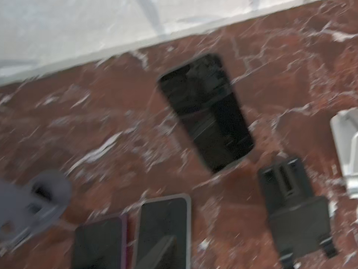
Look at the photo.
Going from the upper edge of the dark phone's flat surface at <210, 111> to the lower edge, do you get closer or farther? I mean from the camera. Farther
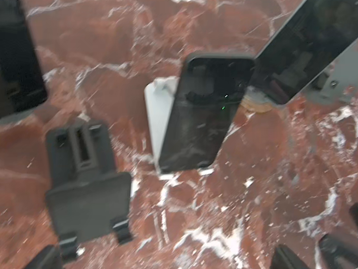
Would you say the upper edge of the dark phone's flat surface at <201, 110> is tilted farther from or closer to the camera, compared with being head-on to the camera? Closer
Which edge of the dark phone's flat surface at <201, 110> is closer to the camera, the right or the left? Left
